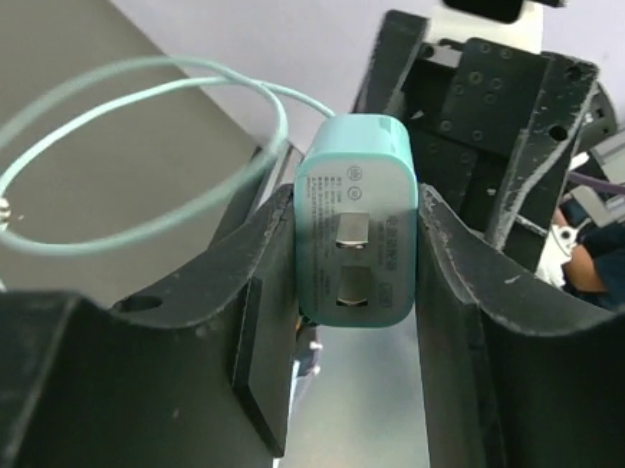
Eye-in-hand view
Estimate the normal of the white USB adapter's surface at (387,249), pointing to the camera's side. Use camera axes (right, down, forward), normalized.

[-0.11, 0.34, -0.93]

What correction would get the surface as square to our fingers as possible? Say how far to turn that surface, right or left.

turn it right by 2 deg

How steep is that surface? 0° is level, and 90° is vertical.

73 deg

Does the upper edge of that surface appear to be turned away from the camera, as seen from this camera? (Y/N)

N

